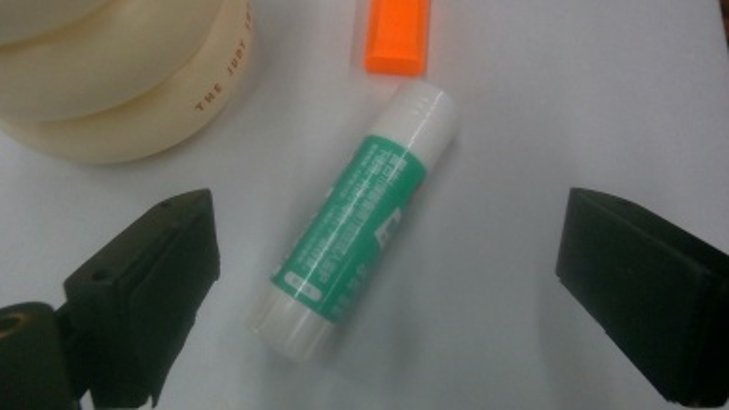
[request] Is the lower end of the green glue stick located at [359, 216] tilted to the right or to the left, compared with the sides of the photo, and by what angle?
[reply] 32 degrees to the left
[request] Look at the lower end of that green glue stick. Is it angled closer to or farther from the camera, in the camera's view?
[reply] Closer to the camera
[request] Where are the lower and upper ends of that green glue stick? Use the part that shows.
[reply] [275, 348] and [439, 89]
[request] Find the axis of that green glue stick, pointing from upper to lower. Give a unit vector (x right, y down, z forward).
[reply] [-0.52, 0.82, -0.23]
